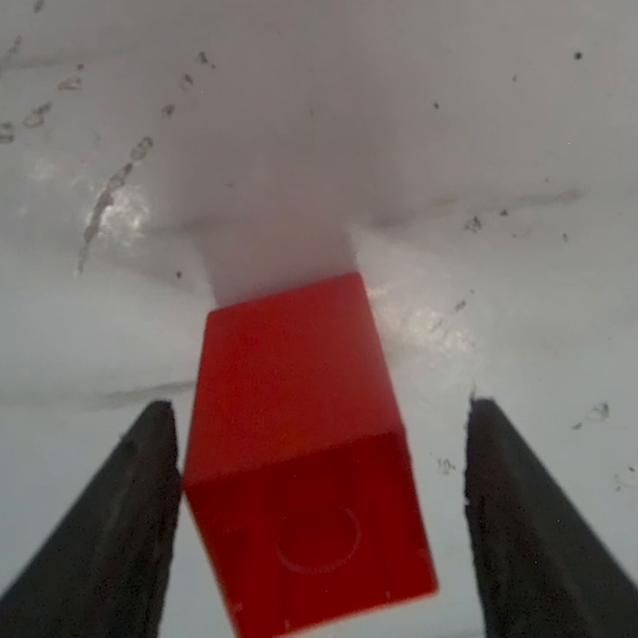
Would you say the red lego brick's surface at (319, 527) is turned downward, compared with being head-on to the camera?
Yes
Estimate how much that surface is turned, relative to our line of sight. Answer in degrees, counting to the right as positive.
5
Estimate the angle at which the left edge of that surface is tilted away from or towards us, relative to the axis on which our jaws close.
4 degrees towards us
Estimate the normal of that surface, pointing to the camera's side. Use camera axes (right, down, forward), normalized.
x=0.06, y=0.39, z=-0.92
